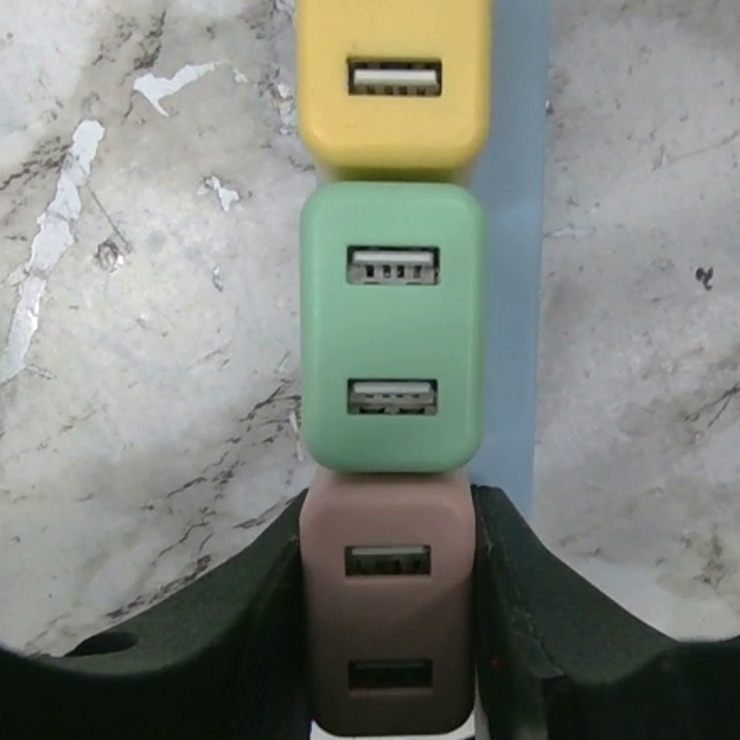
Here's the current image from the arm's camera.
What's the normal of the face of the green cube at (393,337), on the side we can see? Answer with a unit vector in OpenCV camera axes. x=-0.05, y=0.13, z=-0.99
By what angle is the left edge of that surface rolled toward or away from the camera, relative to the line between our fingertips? 2 degrees toward.
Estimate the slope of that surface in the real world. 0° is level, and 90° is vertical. 1 degree.
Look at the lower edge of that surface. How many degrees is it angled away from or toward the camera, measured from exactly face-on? 5 degrees away.
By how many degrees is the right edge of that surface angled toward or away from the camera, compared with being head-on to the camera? 1 degree toward.
